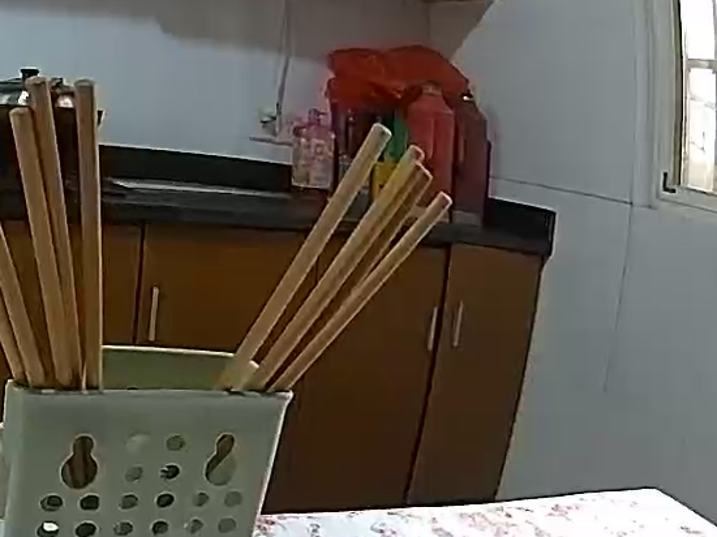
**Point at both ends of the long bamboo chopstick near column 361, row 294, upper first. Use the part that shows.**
column 446, row 193 and column 273, row 392

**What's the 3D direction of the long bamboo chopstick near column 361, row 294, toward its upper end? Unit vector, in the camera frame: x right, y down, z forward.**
[0.66, -0.73, -0.17]

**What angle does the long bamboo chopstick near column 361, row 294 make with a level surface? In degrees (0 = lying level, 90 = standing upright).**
57 deg.

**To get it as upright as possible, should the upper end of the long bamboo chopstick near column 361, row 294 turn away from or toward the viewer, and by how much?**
Turn it away from the viewer by 6 deg.

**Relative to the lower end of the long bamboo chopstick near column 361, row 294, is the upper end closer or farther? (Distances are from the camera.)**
Closer.

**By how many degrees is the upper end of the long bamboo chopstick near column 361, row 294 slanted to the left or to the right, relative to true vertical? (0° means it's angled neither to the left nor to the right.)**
Right by 33 deg.

